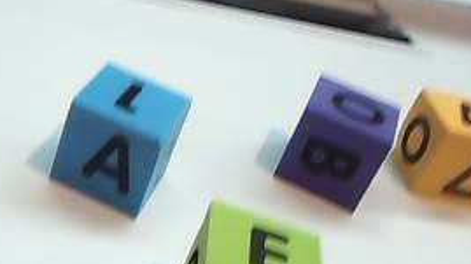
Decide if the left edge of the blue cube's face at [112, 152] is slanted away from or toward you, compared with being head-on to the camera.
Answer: Away
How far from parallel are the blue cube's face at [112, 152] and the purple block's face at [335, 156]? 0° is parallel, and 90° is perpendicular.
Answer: 2 deg
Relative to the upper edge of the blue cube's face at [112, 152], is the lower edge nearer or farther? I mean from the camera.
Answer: Farther
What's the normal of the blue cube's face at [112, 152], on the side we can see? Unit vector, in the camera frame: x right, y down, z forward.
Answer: [-0.20, 0.42, -0.88]
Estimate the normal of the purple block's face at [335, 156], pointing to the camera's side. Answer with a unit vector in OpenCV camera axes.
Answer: [-0.24, 0.42, -0.88]
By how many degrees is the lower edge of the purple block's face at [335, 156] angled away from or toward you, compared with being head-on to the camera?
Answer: 26 deg away
